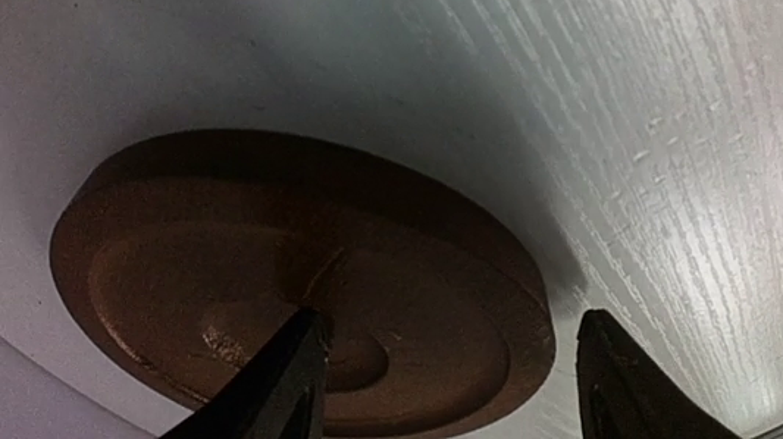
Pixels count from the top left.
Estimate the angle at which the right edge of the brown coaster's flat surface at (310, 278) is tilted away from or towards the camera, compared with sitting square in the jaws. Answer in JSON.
{"direction": "away", "degrees": 2}
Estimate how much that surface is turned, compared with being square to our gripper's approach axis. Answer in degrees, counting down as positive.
5
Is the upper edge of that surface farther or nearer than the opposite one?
Nearer
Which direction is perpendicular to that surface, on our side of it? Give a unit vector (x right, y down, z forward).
(-0.07, 0.73, -0.68)
